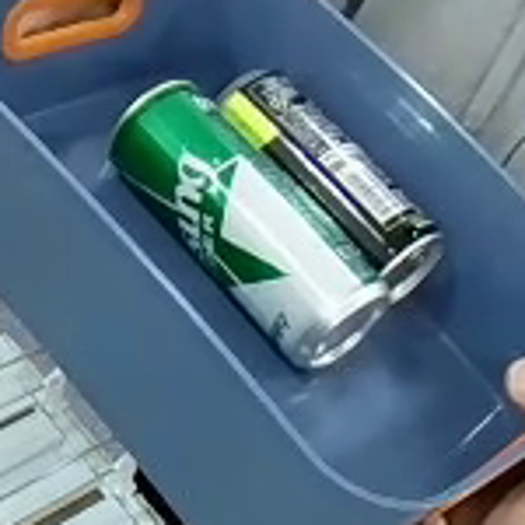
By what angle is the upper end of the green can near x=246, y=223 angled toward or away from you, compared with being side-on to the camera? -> 18 degrees away
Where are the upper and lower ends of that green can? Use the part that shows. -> x=132, y=104 and x=355, y=345
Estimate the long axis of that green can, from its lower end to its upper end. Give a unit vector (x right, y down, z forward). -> (-0.64, -0.72, 0.27)
